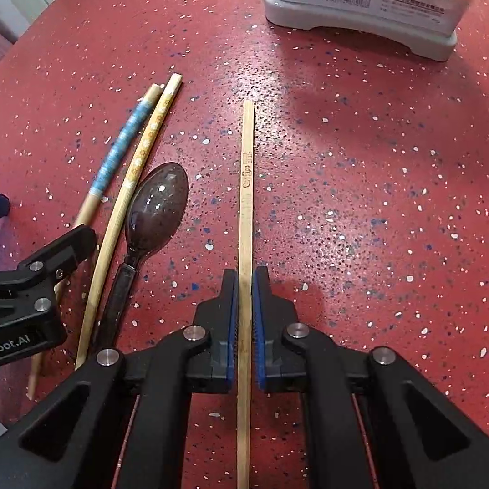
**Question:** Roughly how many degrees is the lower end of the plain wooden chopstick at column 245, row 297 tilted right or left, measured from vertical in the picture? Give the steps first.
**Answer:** Ends: lower column 243, row 488; upper column 246, row 99
Result: left by 1°

